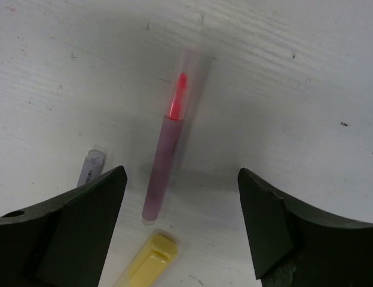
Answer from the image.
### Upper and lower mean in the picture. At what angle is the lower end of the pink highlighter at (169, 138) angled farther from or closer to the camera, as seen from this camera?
farther by 21°

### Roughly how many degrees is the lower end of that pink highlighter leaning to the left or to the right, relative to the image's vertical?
left by 14°

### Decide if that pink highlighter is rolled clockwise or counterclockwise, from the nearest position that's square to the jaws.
CW

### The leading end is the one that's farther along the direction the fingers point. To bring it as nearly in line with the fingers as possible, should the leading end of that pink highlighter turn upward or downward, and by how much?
turn it down by 59°

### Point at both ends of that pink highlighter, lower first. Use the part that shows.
(148, 224) and (191, 50)

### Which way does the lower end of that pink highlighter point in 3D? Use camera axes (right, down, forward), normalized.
[-0.25, 0.91, 0.32]

